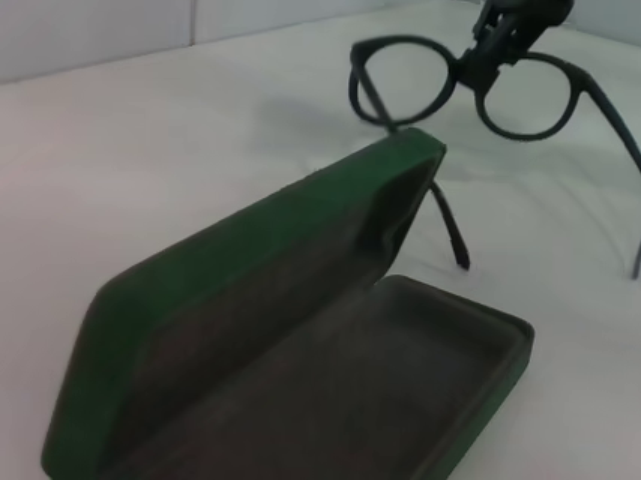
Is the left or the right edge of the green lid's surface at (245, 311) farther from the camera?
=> The right edge.
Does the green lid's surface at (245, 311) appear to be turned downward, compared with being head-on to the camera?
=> Yes.
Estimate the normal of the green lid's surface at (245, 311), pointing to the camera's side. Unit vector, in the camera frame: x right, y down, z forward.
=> x=0.76, y=0.57, z=-0.30
